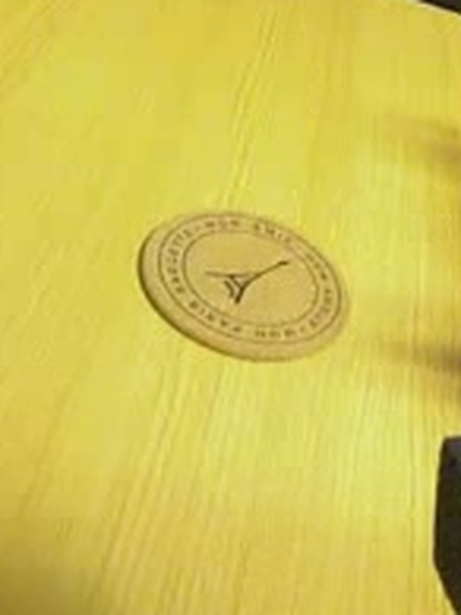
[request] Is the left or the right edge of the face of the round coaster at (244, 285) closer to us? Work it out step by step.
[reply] Normal (right, down, forward): [0.32, -0.63, -0.71]
Result: left
